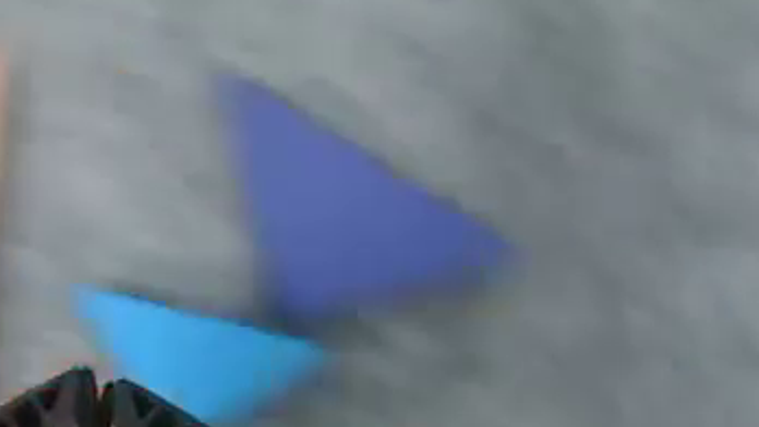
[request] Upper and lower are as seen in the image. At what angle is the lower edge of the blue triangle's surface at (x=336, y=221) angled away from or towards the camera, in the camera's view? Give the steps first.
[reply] Normal (right, down, forward): [0.32, -0.14, -0.94]
Result: 8° towards the camera.
